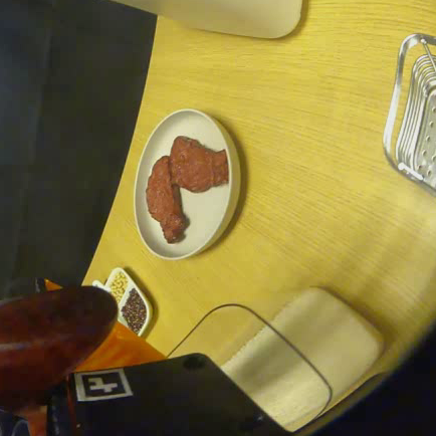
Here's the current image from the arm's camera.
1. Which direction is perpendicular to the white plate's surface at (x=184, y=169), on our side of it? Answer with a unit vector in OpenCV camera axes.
x=-0.65, y=0.02, z=-0.76
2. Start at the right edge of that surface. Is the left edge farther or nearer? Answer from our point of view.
Farther
